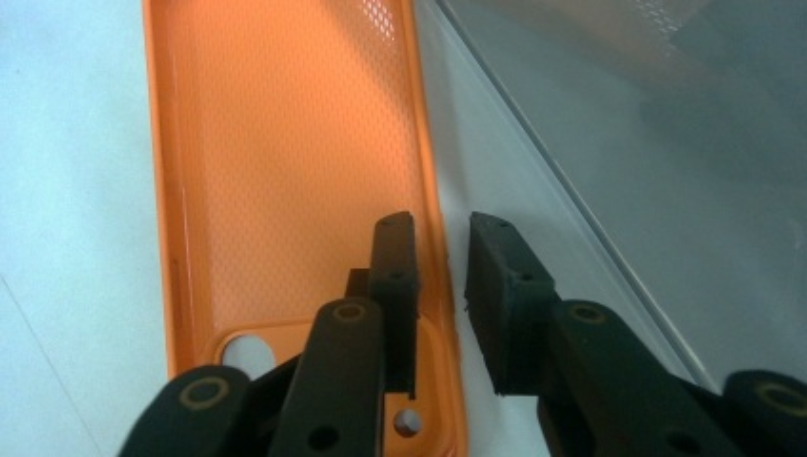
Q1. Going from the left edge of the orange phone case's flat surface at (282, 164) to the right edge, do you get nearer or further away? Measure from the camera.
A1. Nearer.

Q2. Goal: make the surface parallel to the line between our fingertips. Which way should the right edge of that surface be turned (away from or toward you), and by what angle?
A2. Turn it 5° away from me.

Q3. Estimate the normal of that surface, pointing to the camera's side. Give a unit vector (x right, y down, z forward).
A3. [-0.07, -0.04, -1.00]

